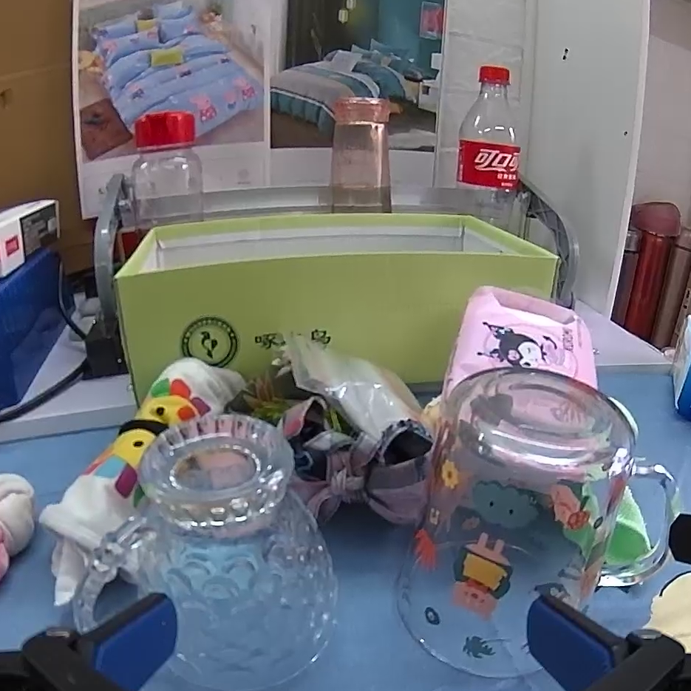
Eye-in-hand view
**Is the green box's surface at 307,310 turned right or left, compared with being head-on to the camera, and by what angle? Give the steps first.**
Normal (right, down, forward): x=0.19, y=0.37, z=-0.91
Result: 8° right.

